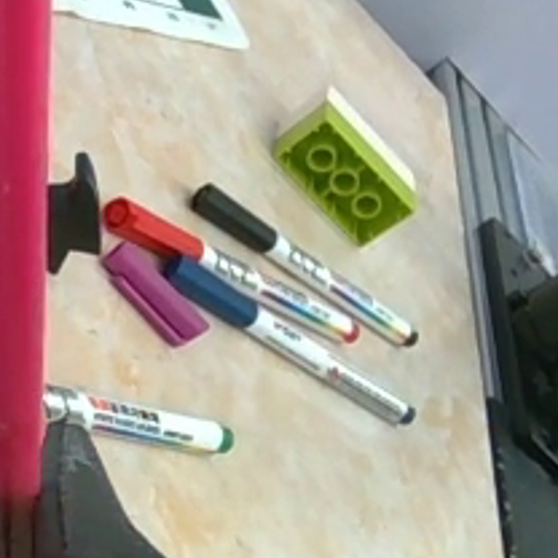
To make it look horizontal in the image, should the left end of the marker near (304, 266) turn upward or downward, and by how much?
Turn it 34 degrees down
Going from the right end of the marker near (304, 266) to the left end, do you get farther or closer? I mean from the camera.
Closer
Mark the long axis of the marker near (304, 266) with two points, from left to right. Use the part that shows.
(196, 193) and (416, 341)
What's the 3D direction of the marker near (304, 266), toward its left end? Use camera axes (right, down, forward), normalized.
[-0.63, -0.42, -0.65]
